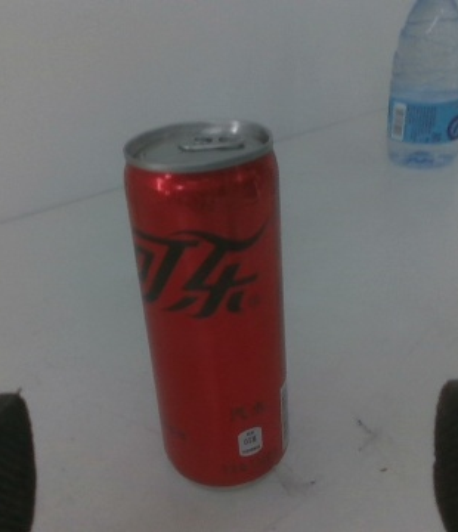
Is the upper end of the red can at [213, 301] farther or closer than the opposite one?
Closer.
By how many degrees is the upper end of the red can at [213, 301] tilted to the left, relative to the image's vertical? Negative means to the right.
6
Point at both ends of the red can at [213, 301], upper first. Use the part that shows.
[193, 123] and [234, 485]
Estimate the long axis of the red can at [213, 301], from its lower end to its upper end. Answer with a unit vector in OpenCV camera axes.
x=-0.08, y=-0.87, z=-0.49
